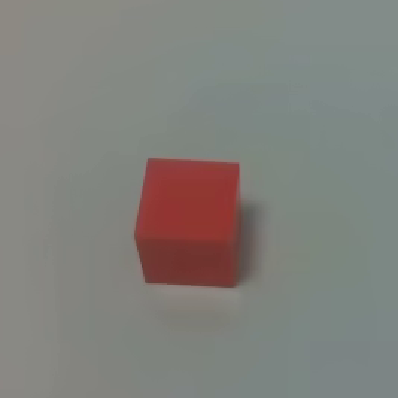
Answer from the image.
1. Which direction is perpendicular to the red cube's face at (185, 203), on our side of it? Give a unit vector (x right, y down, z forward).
x=-0.05, y=-0.59, z=-0.80
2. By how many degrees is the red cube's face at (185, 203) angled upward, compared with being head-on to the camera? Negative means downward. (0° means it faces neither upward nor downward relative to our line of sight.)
36
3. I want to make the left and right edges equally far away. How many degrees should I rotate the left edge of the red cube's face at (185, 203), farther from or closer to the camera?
Turn it 4° closer to the camera
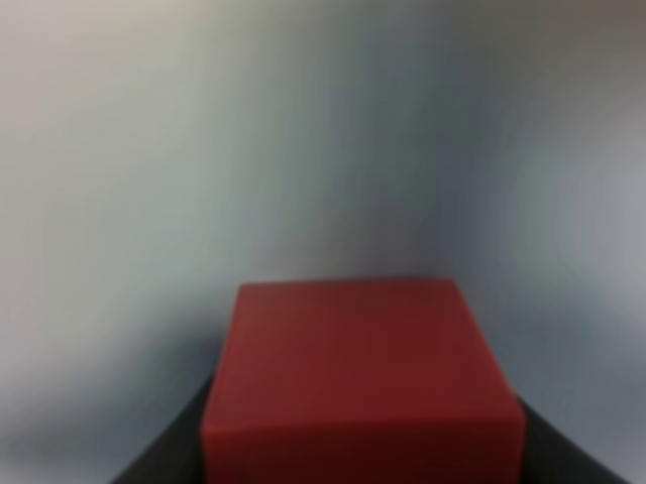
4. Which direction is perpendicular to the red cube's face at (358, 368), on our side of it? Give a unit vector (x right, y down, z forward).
x=0.00, y=-0.85, z=-0.52
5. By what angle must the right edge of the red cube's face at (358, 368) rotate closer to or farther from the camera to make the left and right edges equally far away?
Turn it 3° closer to the camera
